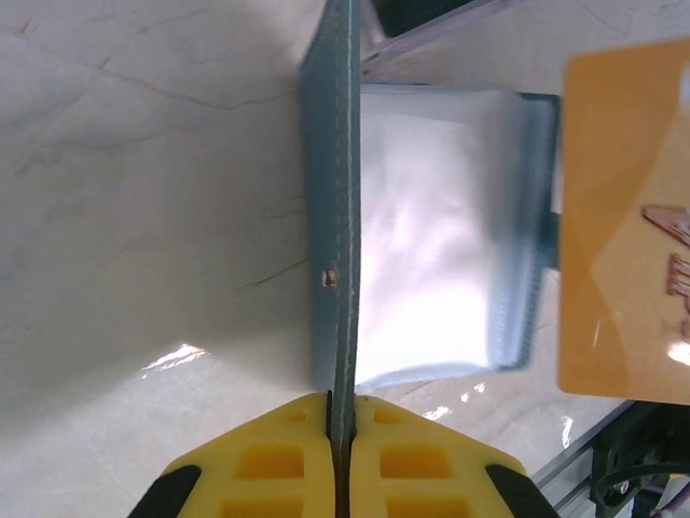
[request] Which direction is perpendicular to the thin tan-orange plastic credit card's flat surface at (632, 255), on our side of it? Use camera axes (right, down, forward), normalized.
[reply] (-0.38, 0.26, -0.89)
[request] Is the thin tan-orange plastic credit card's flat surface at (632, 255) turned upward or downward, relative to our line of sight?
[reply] downward
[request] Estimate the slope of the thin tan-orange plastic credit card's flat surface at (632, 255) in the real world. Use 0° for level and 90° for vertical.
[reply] 56 degrees
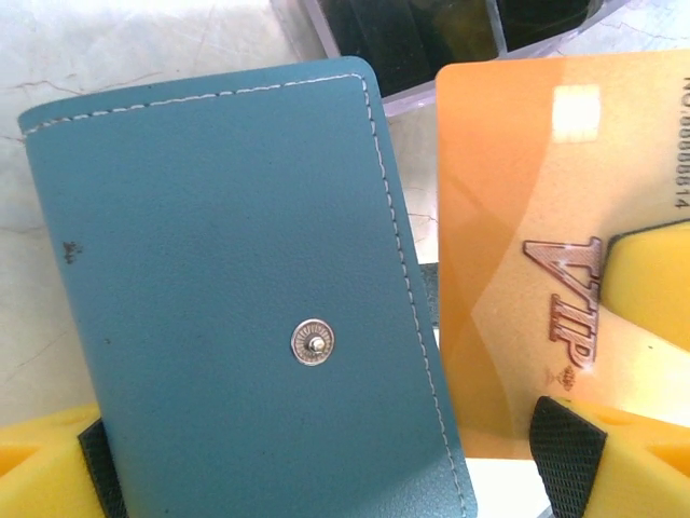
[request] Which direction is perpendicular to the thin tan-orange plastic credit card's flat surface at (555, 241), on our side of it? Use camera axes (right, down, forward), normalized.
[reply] (-0.04, 0.14, -0.99)
